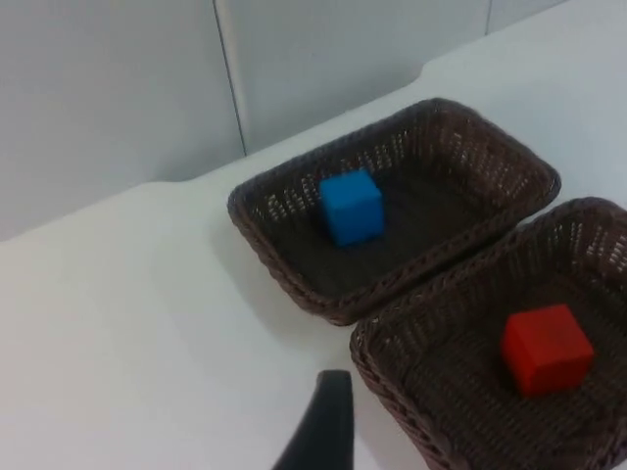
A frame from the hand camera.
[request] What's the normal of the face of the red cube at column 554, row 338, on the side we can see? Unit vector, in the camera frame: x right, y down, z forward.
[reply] [-0.06, -0.68, -0.73]
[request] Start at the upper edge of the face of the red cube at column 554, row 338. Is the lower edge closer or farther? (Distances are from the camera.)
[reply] closer
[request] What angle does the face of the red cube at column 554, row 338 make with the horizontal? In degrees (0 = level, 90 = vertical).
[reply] 2 degrees
